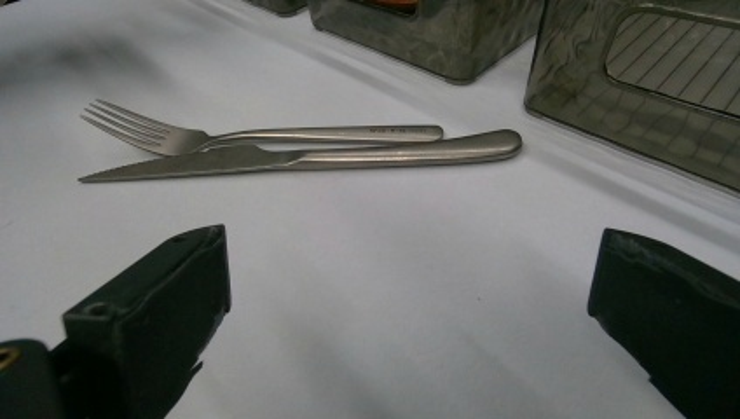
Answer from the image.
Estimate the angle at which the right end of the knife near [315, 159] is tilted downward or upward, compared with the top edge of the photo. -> upward by 3°
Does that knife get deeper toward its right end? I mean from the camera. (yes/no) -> no
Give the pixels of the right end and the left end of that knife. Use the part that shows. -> [521, 150] and [77, 171]
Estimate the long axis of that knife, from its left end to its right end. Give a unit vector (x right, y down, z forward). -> x=0.99, y=-0.03, z=-0.12
